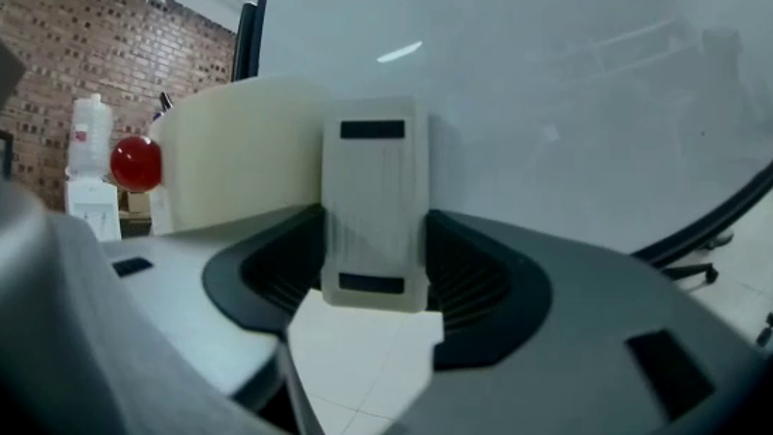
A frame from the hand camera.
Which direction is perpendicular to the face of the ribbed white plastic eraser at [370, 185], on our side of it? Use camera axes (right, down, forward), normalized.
(-0.15, 0.33, -0.93)

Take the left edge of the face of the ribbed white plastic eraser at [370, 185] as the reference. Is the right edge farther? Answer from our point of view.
No.

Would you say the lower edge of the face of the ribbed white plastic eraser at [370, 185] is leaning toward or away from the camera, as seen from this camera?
Away.

